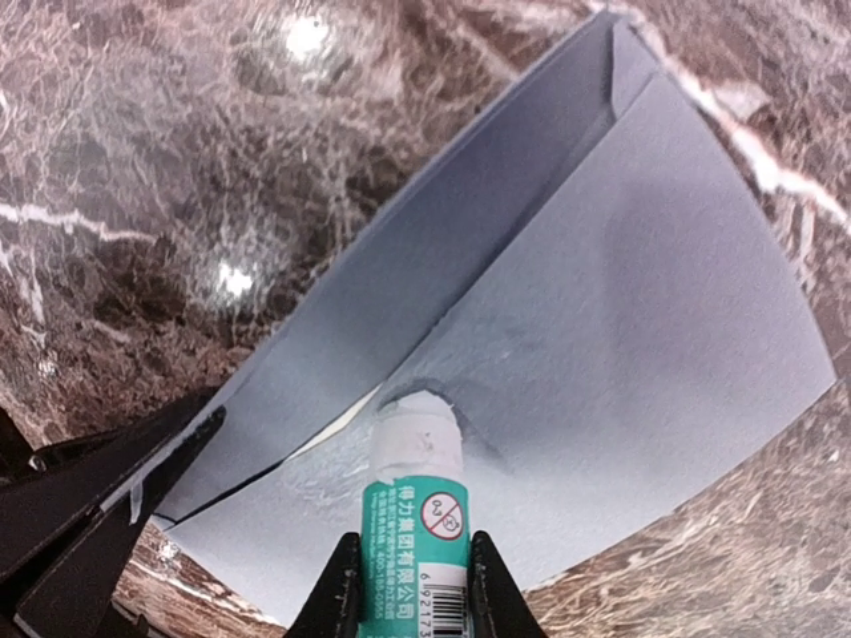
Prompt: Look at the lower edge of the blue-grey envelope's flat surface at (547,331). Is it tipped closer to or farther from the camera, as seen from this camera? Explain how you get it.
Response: Normal (right, down, forward): [-0.14, 0.36, -0.92]
Result: Farther.

